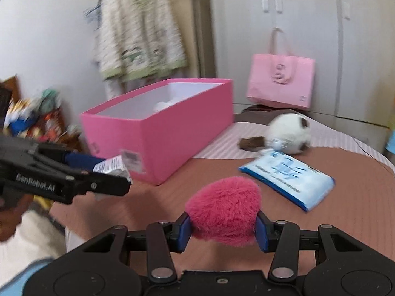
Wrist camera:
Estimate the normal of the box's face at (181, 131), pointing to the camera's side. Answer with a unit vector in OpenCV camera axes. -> x=0.83, y=0.19, z=-0.53
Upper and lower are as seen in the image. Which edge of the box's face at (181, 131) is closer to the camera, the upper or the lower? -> The upper edge.
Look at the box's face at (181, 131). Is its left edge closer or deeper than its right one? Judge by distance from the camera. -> Closer.
